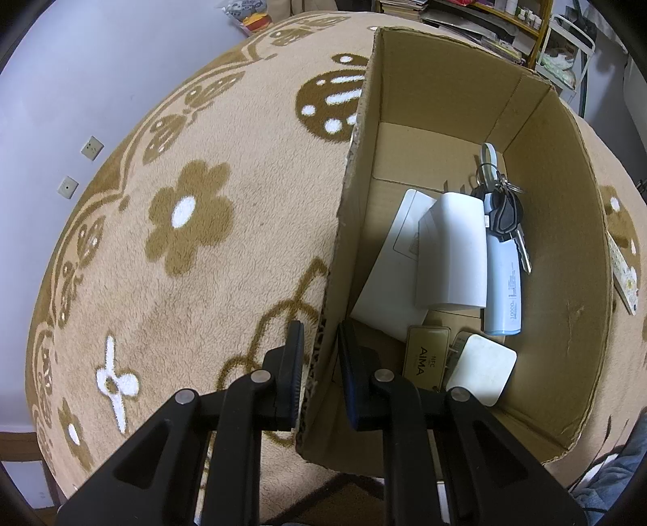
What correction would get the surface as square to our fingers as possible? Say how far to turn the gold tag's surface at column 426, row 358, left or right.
Turn it right by 17°
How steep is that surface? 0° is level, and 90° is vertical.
9°
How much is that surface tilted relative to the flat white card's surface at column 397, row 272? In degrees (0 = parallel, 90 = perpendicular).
9°
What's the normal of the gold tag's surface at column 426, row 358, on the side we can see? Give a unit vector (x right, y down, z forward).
(-0.24, -0.14, -0.96)
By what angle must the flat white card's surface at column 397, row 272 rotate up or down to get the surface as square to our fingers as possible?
Turn it down by 28°
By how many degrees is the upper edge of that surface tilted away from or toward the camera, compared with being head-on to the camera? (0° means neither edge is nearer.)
Away by 11°
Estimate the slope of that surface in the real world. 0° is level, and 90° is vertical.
2°
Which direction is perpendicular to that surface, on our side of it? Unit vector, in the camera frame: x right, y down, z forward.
(-0.11, -0.23, -0.97)
